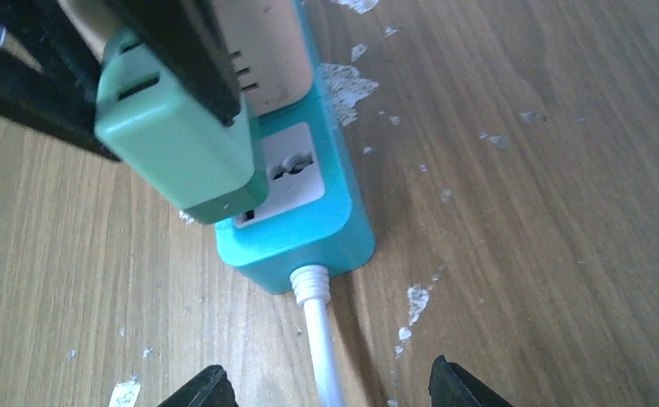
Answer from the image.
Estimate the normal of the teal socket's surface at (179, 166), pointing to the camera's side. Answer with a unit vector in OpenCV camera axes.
[0.18, 0.77, -0.62]

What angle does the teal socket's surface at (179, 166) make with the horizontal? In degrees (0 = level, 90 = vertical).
84 deg.

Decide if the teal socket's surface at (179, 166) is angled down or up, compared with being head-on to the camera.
Down.

